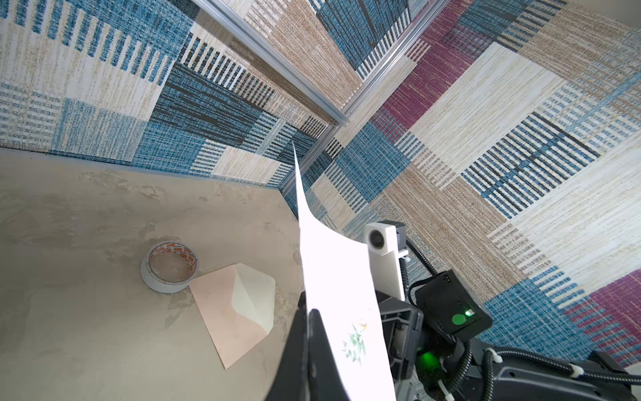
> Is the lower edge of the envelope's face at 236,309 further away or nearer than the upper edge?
Nearer
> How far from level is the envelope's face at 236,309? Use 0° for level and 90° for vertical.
0°
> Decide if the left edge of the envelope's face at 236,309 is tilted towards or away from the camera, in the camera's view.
Towards the camera
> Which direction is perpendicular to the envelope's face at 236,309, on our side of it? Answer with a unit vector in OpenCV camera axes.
(0.66, -0.66, -0.34)
